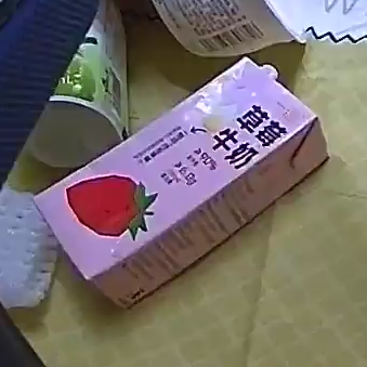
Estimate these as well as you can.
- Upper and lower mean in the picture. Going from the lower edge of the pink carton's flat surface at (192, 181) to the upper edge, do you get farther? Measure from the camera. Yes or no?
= yes
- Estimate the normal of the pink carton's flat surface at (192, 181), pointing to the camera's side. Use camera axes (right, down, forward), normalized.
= x=-0.27, y=-0.48, z=-0.84
